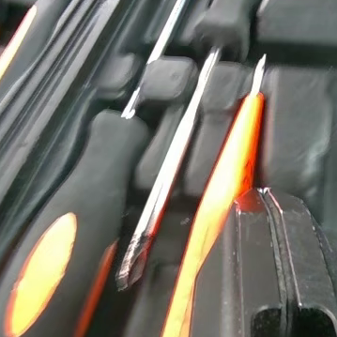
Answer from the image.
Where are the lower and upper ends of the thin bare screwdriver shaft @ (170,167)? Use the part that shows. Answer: (123,289) and (217,46)
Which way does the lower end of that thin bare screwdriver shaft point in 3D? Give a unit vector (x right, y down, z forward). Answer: (-0.32, 0.84, -0.44)
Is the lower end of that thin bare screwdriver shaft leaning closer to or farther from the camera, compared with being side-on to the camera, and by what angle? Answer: closer to the camera by 30°
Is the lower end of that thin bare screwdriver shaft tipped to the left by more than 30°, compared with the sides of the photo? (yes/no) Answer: no
